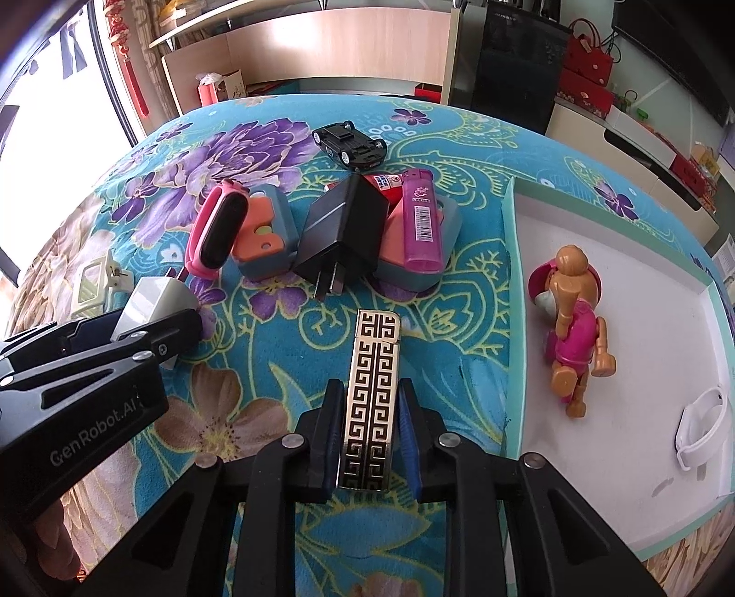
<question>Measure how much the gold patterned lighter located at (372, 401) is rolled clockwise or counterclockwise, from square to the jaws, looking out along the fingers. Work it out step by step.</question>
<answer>Ends: upper (381, 310); lower (362, 490)
Axis, lower to upper (right, down, forward): x=0.10, y=-0.84, z=0.53
Fingers: x=-0.01, y=-0.20, z=0.98
Result: 8 deg CW</answer>
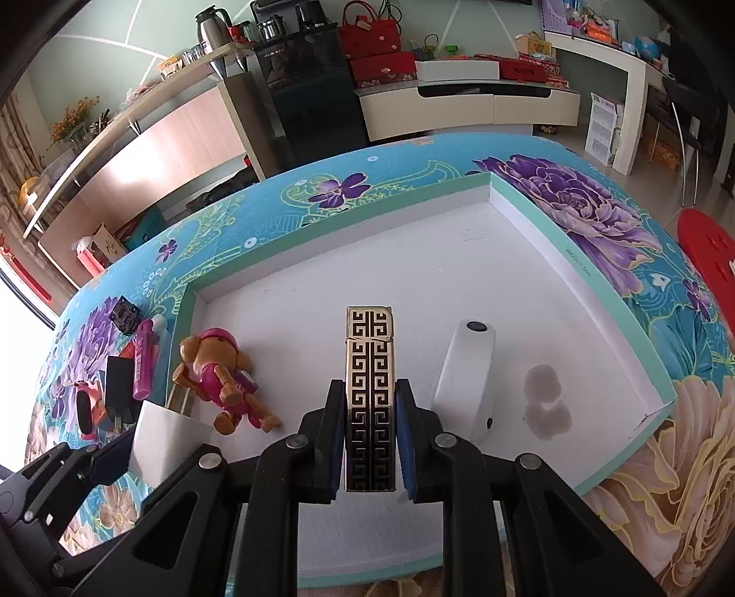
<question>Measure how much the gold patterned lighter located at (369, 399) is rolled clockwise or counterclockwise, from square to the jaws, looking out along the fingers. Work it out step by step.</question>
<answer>Ends: upper (368, 306); lower (370, 491)
Axis, lower to upper (right, down, forward): x=-0.01, y=-0.89, z=0.45
Fingers: x=-0.01, y=-0.20, z=0.98
Result: 1 deg CCW</answer>
